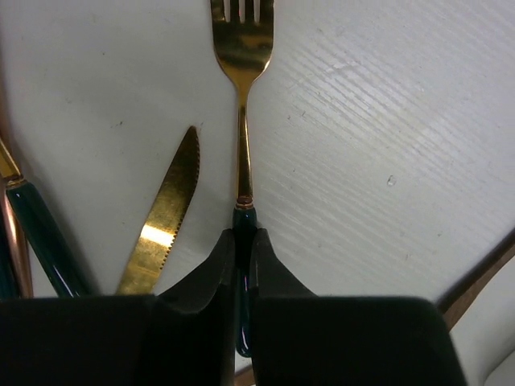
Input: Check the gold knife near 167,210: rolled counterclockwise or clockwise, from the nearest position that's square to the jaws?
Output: clockwise
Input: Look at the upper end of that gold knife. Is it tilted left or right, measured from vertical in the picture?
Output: right
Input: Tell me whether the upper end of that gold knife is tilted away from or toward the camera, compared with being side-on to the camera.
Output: toward
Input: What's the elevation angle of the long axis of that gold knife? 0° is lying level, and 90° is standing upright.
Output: 0°
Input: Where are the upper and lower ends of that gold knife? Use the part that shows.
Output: 199,129 and 134,298
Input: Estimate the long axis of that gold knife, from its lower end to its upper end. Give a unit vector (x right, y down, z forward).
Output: x=0.41, y=-0.87, z=-0.27
